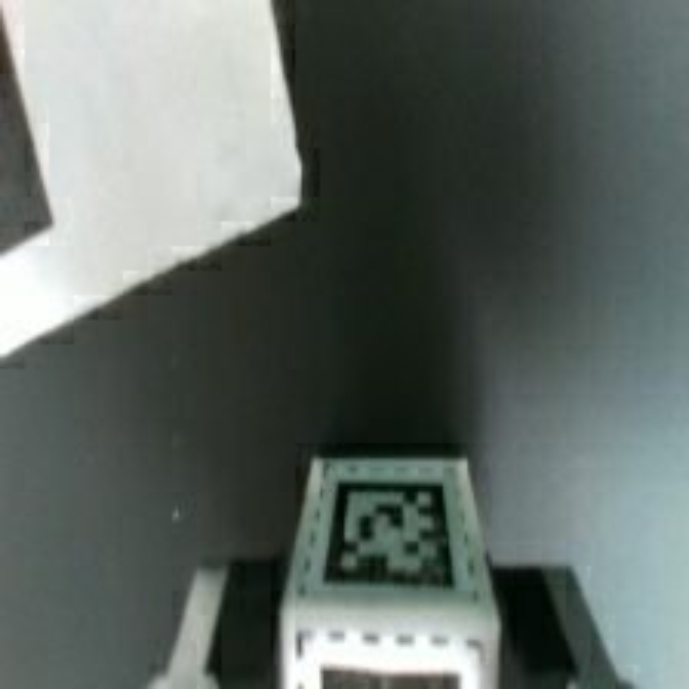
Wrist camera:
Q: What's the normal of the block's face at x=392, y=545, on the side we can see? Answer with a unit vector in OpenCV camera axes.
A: x=-0.04, y=-0.94, z=-0.33
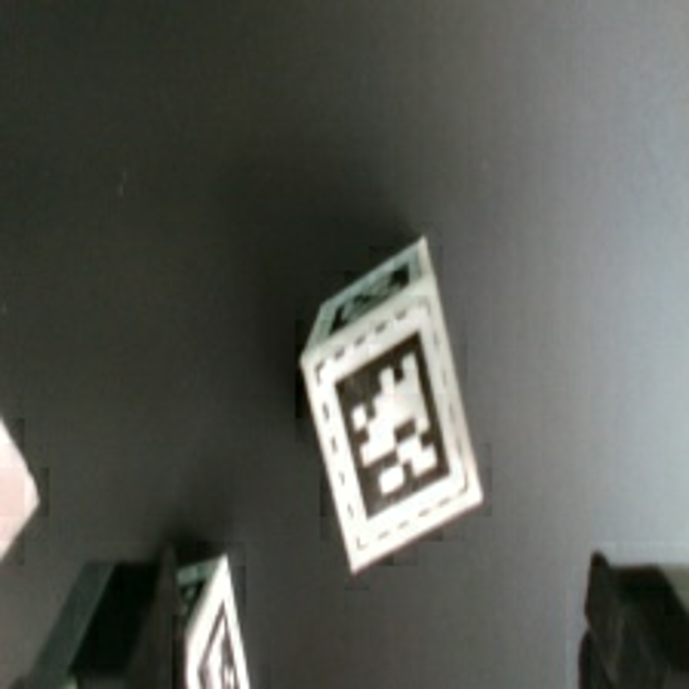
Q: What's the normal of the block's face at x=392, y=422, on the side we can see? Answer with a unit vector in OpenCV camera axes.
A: x=-0.11, y=0.25, z=-0.96
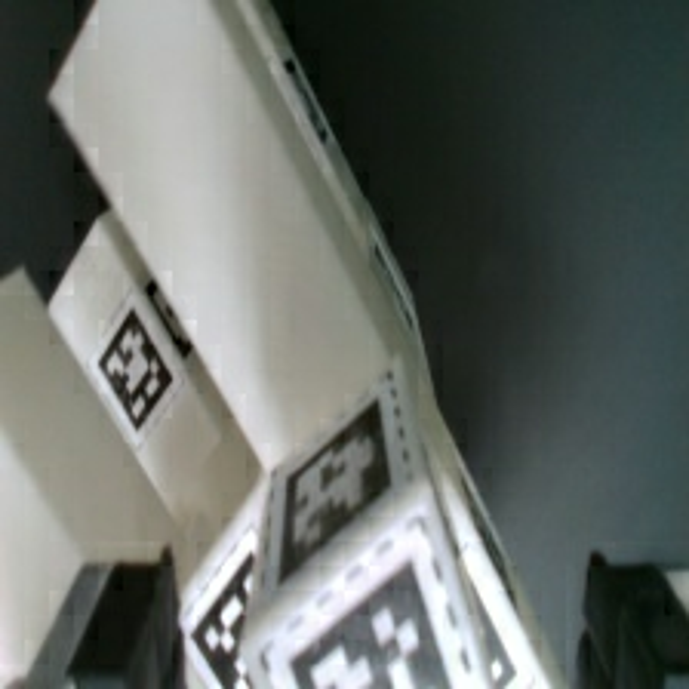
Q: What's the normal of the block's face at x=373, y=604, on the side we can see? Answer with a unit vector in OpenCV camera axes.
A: x=0.01, y=0.29, z=-0.96
